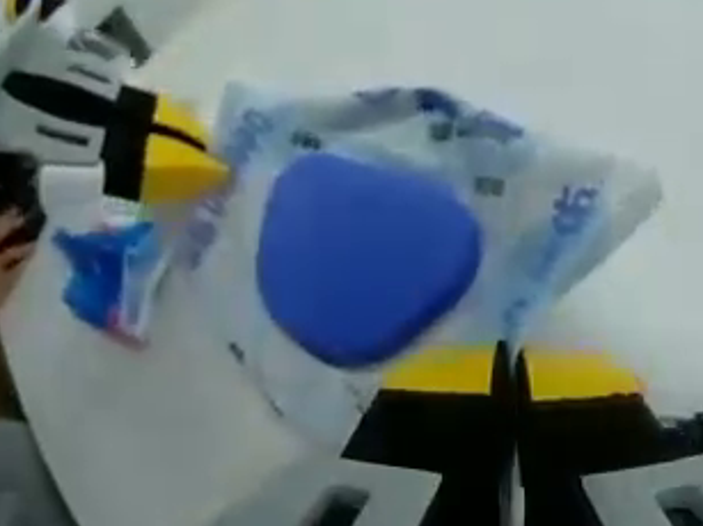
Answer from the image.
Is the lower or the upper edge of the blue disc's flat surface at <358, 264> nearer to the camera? lower
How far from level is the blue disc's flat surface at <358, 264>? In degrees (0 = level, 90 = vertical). 13°
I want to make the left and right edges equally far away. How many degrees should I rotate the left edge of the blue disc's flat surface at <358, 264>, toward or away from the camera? turn it 39° toward the camera
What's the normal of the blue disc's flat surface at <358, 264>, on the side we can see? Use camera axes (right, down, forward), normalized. [-0.62, -0.28, -0.73]
